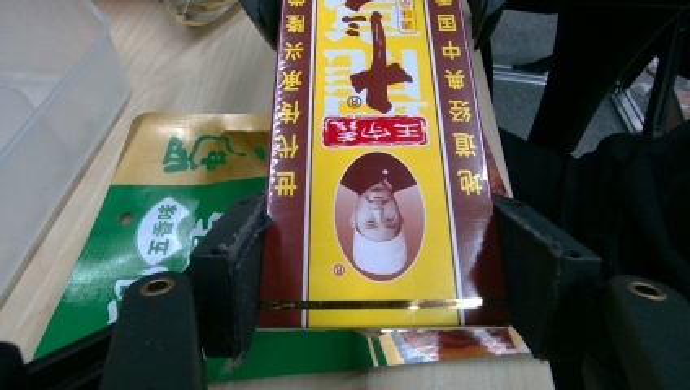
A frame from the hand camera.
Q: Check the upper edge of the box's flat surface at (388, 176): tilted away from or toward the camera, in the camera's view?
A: Away.
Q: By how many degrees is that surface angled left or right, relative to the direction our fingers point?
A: 0 deg.
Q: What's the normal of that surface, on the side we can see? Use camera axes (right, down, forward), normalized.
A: [0.00, -0.32, -0.95]
